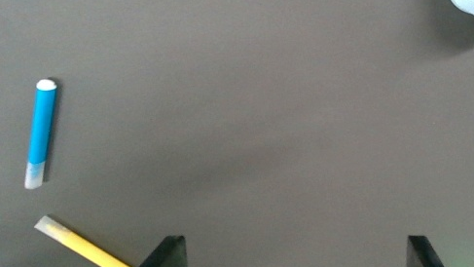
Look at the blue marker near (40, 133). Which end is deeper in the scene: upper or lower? Lower
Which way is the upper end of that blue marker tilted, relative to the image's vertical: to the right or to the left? Right
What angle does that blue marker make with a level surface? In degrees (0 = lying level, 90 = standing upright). 0°
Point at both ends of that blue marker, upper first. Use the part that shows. (48, 79) and (32, 188)
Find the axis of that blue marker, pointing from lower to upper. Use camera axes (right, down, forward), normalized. x=0.31, y=-0.81, z=-0.49
